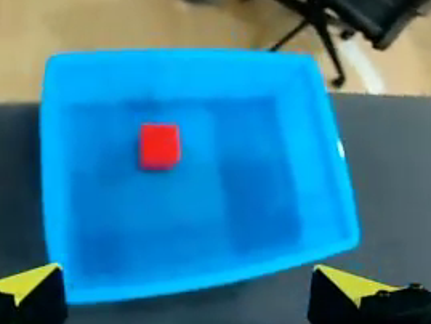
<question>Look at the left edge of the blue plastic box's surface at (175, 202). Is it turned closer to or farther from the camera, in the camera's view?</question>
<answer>Closer</answer>
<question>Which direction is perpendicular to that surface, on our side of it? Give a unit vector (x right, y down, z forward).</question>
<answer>x=0.33, y=-0.24, z=-0.91</answer>
